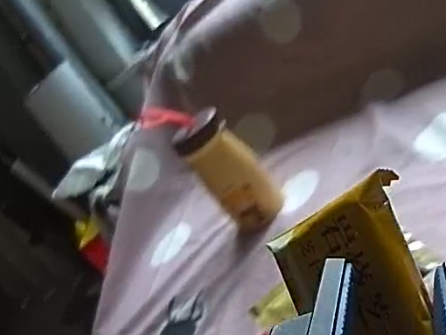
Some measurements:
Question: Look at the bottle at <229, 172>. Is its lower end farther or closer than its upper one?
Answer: Farther

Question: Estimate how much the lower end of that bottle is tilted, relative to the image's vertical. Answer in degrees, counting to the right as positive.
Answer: 39

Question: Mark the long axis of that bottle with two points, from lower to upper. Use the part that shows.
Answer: <271, 222> and <188, 120>

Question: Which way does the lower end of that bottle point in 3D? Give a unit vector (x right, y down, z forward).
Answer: x=0.62, y=0.74, z=0.28

